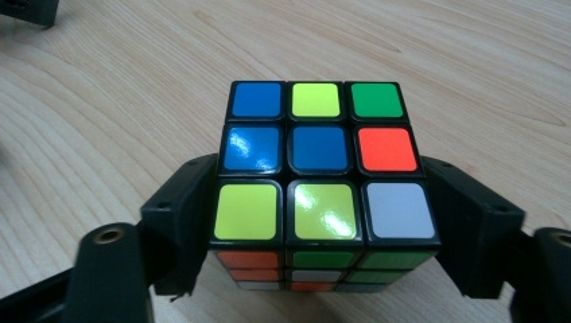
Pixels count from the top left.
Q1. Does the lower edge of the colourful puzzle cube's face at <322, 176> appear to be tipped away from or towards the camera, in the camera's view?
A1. towards

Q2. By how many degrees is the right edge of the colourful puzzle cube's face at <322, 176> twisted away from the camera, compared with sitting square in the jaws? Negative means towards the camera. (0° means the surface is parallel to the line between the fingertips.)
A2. -2

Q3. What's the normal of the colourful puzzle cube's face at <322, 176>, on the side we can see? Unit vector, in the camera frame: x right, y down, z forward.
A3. x=-0.03, y=-0.59, z=-0.81

